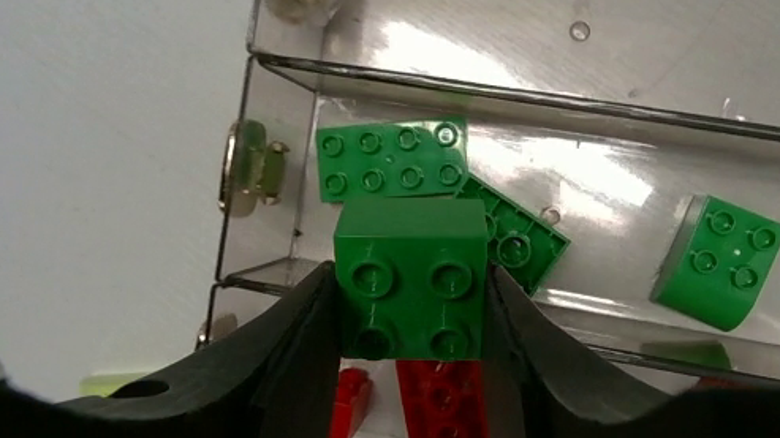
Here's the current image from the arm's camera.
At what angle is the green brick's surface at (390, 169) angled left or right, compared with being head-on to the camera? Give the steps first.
Normal (right, down, forward): x=-0.21, y=0.03, z=-0.98
Result: Left by 12°
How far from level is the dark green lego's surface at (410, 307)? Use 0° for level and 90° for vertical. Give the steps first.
Normal (right, down, forward): x=-0.06, y=0.35, z=-0.93
Up: x=-0.21, y=0.04, z=-0.98
Result: 20°
